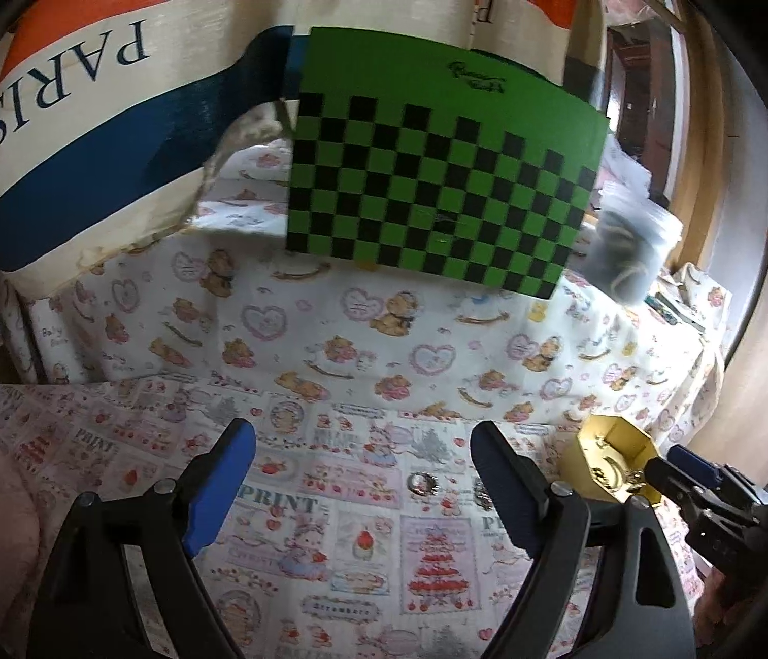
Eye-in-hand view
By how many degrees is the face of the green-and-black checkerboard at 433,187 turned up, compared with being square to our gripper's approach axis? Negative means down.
-23

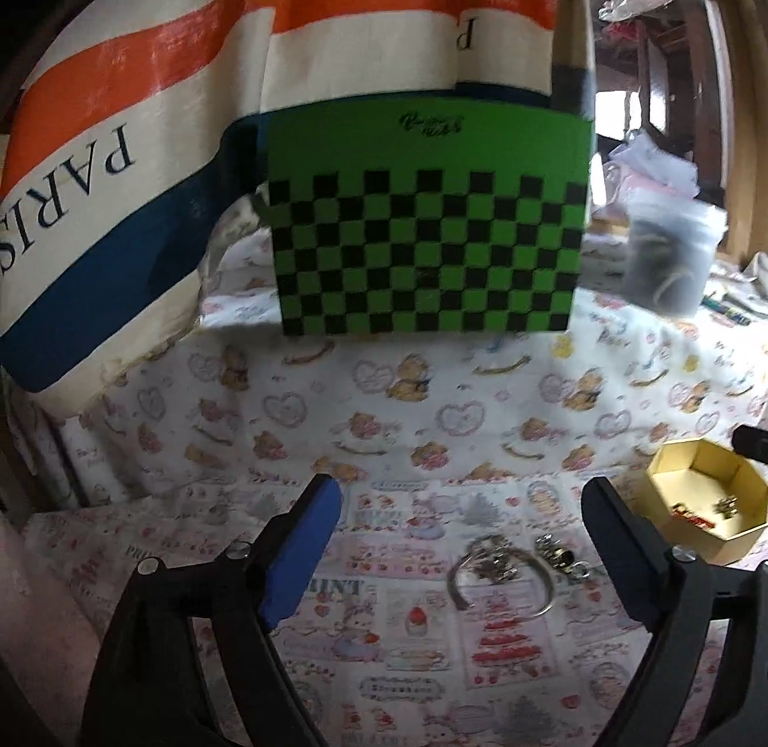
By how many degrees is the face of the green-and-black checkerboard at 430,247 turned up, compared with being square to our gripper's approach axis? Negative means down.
-18

